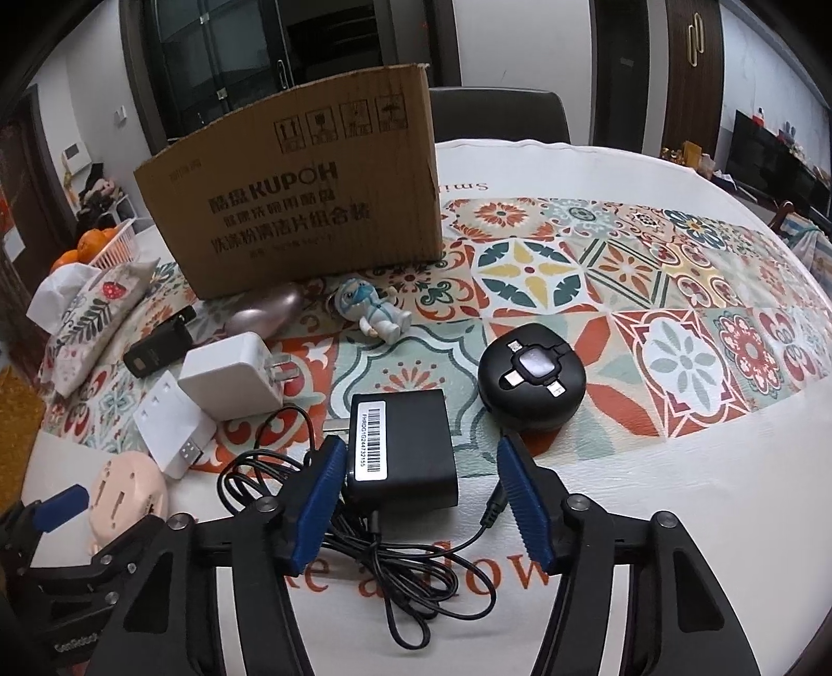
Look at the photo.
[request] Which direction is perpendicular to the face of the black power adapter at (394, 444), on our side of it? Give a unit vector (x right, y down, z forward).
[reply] [-0.05, -0.75, -0.66]
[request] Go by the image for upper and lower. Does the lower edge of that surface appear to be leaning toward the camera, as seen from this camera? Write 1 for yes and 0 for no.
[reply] 1
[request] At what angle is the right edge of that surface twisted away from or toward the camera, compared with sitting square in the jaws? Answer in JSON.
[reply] {"direction": "toward", "degrees": 2}
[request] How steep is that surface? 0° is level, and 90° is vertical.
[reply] 8 deg.
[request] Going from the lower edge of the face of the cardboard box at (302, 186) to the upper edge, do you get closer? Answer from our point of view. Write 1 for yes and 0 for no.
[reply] 1
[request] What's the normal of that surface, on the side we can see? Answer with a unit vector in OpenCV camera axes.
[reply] [0.04, 0.76, -0.65]
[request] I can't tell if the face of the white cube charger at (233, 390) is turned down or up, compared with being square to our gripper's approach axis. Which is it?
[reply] Down.
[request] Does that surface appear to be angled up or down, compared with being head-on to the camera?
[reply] Down.
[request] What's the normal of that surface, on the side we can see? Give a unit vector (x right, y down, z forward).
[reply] [0.18, 0.66, -0.73]
